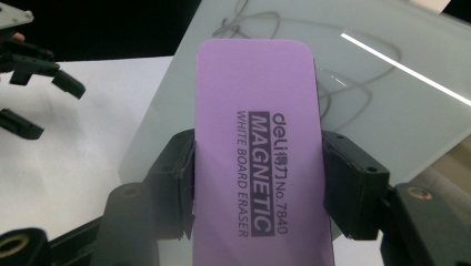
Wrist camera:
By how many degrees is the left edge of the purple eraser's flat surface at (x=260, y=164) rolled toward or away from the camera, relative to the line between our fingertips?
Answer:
Away from the camera by 1 deg
